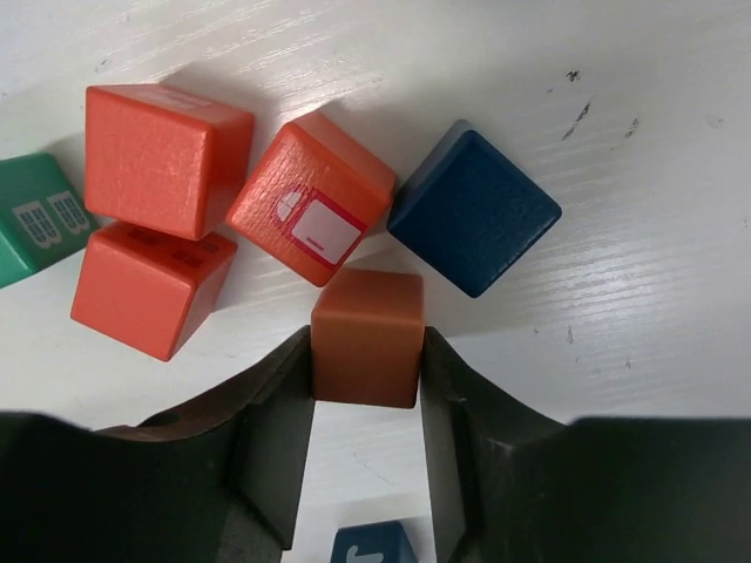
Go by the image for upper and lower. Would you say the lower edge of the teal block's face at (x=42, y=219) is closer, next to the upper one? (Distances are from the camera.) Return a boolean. true
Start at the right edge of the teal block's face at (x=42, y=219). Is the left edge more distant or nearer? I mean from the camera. nearer
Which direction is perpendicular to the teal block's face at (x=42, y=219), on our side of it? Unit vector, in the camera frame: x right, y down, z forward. (0.92, -0.30, -0.24)
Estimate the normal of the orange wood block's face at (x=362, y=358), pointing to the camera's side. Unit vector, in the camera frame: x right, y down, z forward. (-0.13, 0.44, -0.89)
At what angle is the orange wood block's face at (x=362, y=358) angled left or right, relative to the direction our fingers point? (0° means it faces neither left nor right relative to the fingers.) 7 degrees left
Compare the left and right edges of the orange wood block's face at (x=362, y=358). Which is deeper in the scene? the left edge
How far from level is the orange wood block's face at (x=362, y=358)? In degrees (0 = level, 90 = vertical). 2 degrees
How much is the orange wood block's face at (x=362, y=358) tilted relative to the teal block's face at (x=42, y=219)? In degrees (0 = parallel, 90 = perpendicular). 88 degrees
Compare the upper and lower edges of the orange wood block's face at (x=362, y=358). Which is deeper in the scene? the lower edge
